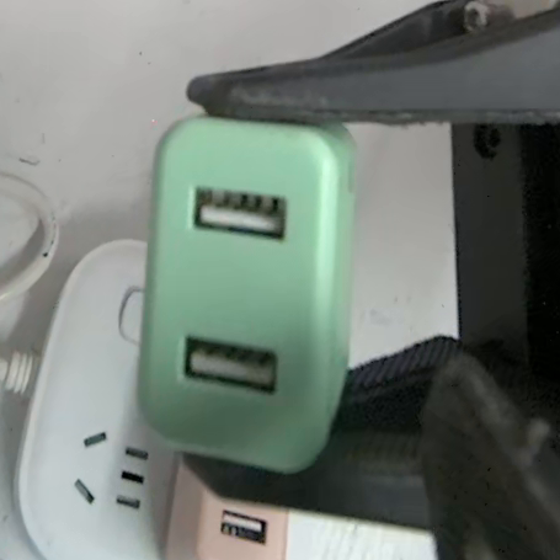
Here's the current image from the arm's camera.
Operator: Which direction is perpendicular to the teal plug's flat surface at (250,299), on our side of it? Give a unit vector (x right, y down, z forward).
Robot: [-0.13, 0.24, -0.96]
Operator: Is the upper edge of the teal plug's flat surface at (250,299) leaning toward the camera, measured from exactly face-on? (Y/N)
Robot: Y
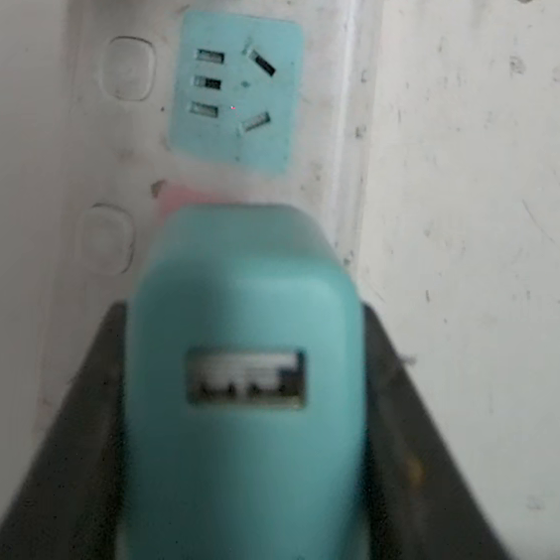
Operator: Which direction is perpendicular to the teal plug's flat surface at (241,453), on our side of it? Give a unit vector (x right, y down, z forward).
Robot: [0.06, 0.33, -0.94]
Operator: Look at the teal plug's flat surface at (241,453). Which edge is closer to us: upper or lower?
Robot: The upper edge
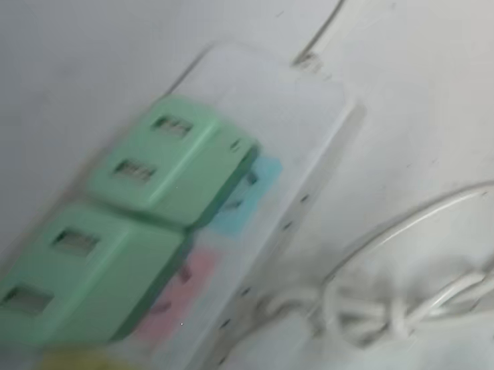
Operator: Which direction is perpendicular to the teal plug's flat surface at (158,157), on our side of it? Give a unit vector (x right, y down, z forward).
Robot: [-0.34, -0.23, -0.91]
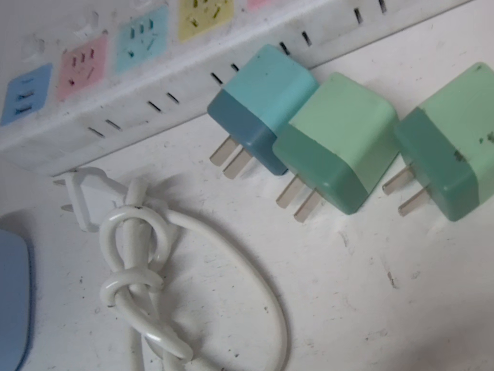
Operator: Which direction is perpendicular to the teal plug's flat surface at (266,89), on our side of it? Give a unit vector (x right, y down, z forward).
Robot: [-0.57, -0.48, -0.67]
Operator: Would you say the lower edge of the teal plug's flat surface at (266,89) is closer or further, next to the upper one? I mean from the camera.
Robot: Closer
